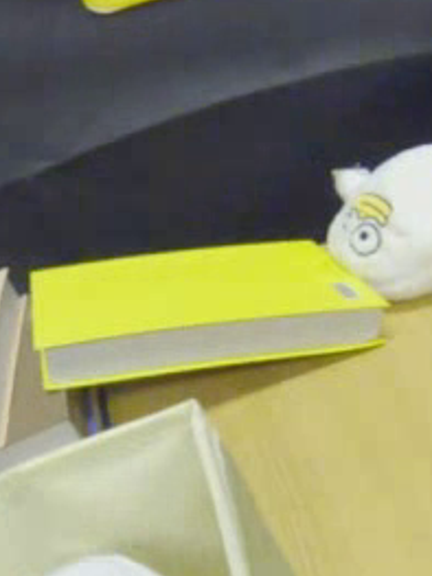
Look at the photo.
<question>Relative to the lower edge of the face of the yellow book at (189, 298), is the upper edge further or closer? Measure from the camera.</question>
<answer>Further</answer>
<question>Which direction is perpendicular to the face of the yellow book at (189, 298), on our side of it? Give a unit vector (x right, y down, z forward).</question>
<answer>[-0.04, -0.89, -0.45]</answer>
